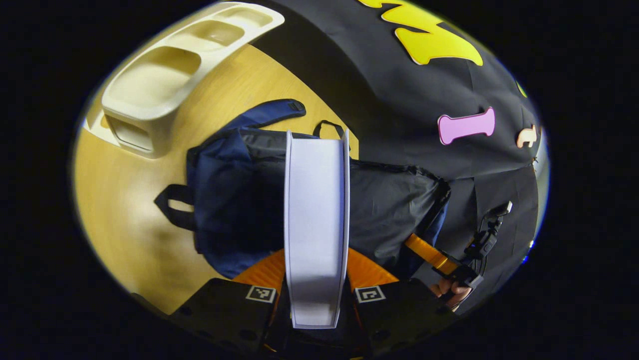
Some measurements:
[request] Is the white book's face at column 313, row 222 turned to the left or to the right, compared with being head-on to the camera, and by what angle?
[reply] 1 degree to the right.
